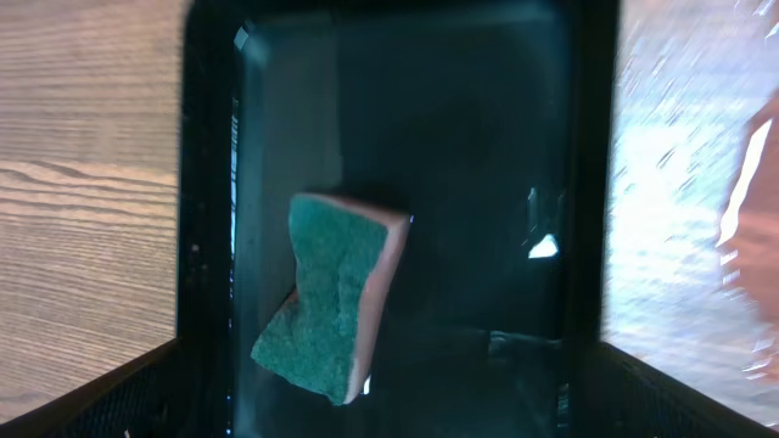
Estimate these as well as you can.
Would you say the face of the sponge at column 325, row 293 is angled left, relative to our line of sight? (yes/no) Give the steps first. Normal (right, down, forward): x=-0.25, y=0.05, z=-0.97
Result: yes
